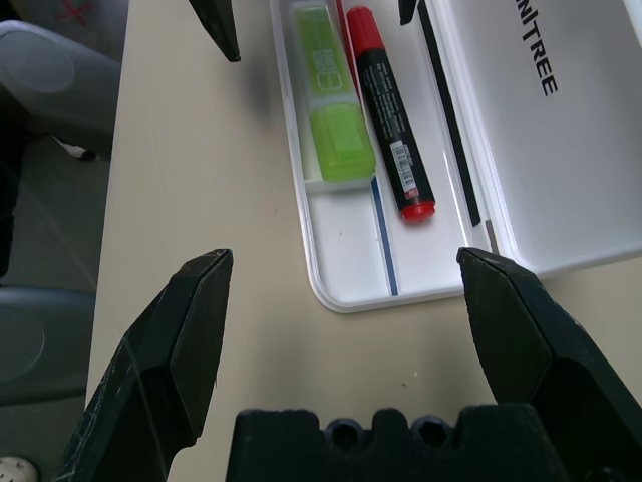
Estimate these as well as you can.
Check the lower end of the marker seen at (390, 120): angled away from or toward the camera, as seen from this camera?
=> toward
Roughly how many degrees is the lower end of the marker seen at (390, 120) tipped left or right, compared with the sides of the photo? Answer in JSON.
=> {"direction": "right", "degrees": 17}
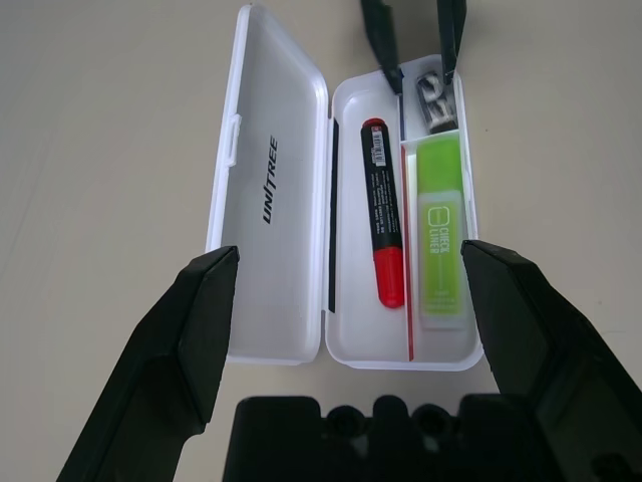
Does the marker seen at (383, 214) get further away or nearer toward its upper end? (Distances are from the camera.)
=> further away
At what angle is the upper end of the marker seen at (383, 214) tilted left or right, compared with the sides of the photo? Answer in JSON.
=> {"direction": "left", "degrees": 6}
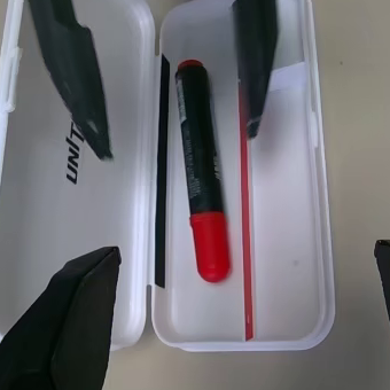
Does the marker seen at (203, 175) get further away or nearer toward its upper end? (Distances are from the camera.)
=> further away
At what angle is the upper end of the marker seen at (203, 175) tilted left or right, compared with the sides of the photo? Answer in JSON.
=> {"direction": "left", "degrees": 7}
